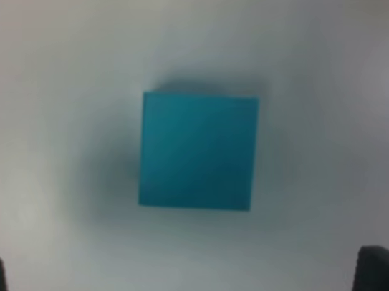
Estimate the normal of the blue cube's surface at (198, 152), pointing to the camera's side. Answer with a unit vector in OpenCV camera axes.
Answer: (0.10, 0.06, -0.99)
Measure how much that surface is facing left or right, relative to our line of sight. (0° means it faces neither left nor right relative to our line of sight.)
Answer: Right by 6°
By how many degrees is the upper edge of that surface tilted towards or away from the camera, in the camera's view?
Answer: Towards the camera by 4°
